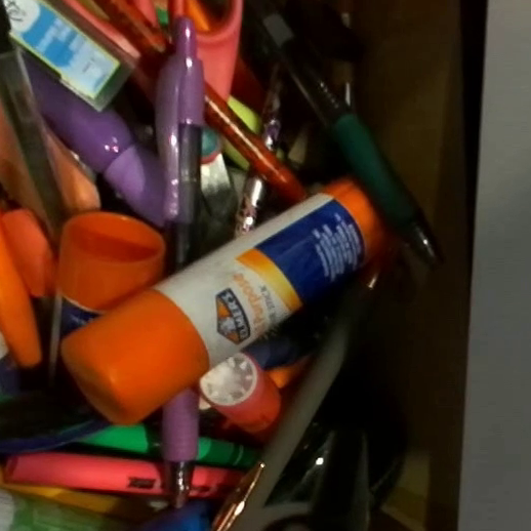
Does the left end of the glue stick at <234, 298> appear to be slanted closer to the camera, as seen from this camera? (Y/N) Y
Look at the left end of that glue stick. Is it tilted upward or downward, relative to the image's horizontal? Downward
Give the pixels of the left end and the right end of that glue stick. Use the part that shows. <85, 395> and <373, 206>
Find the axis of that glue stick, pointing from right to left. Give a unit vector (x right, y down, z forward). (-0.74, 0.49, -0.46)
